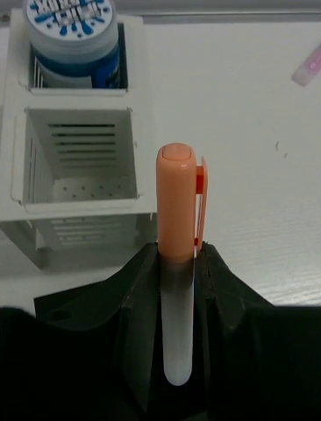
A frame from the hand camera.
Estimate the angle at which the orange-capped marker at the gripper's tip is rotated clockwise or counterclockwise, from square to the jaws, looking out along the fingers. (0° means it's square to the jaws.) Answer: clockwise by 3°
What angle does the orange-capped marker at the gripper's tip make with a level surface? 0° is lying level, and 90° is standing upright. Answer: 54°
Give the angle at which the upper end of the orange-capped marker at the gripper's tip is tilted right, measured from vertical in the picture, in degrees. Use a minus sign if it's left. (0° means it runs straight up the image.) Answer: 1
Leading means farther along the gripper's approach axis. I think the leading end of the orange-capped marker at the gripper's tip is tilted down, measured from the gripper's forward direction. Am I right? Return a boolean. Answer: false
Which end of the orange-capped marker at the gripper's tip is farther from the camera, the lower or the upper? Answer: lower
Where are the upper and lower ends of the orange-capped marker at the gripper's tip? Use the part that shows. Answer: (180, 144) and (174, 384)
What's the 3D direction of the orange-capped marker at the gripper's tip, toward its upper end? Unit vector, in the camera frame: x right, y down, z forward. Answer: x=-0.01, y=-0.85, z=-0.52
